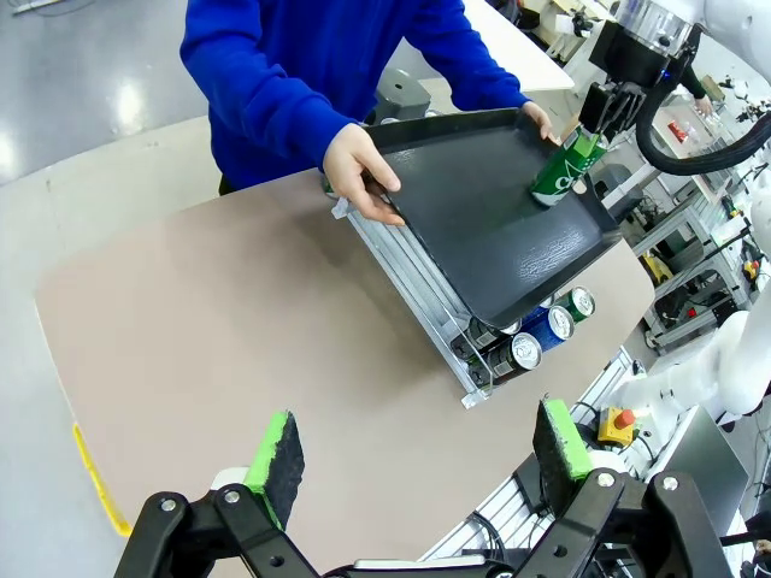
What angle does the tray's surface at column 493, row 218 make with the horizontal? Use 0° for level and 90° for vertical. 1 degree
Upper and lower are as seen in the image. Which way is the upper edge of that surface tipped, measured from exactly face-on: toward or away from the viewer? Away
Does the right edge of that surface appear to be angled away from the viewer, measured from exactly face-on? Yes
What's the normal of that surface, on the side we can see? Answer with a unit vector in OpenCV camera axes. (0.38, -0.40, -0.83)
